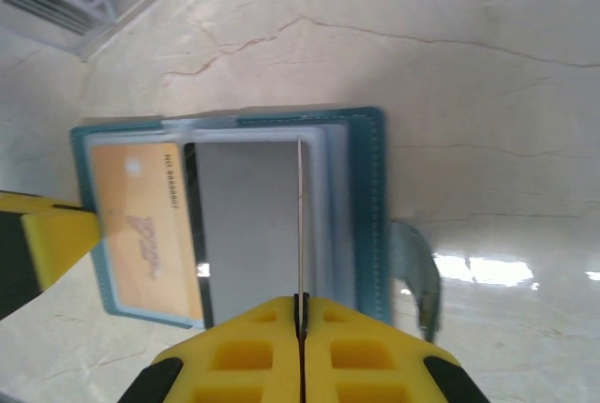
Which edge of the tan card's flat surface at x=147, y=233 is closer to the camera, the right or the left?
right

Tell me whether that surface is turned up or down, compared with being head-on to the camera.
down

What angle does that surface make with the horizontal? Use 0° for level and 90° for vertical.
1 degree

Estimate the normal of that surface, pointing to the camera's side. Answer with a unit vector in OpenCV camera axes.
(-0.40, 0.28, -0.87)

